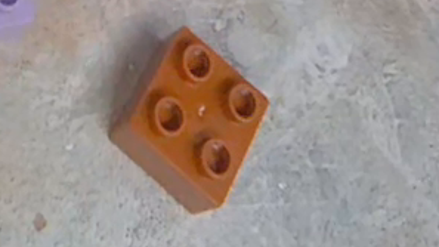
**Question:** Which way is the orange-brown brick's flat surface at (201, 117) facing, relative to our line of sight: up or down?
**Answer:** up

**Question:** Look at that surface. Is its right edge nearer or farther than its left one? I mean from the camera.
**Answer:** farther

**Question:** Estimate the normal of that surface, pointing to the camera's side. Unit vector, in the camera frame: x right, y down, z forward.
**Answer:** [0.29, -0.15, -0.94]

